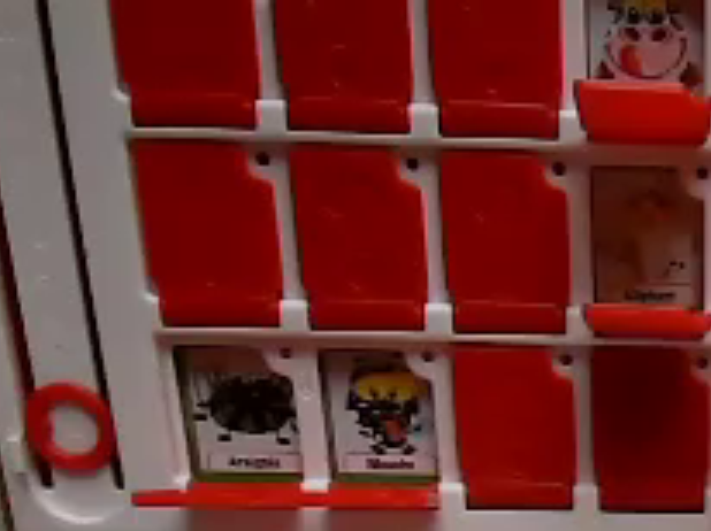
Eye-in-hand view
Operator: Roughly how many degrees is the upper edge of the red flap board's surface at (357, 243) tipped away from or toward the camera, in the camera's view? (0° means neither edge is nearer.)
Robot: 1° away from the camera
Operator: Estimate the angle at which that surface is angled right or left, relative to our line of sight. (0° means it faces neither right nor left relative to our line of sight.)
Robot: 12° left
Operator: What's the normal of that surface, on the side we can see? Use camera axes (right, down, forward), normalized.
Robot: [-0.20, -0.01, -0.98]
